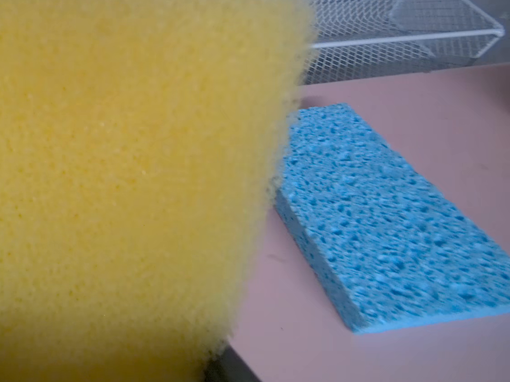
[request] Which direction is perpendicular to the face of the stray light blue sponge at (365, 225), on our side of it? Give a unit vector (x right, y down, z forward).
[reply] x=0.28, y=-0.59, z=-0.76
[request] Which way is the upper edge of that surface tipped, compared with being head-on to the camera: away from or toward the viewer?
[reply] Away.
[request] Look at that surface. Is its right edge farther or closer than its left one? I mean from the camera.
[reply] Farther.
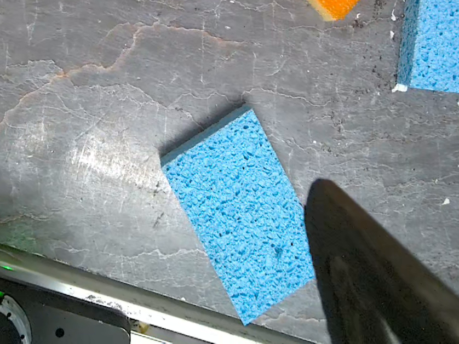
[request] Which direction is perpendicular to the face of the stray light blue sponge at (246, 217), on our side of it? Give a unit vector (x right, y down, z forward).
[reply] x=0.26, y=0.37, z=-0.89
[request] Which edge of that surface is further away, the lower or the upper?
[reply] Lower.
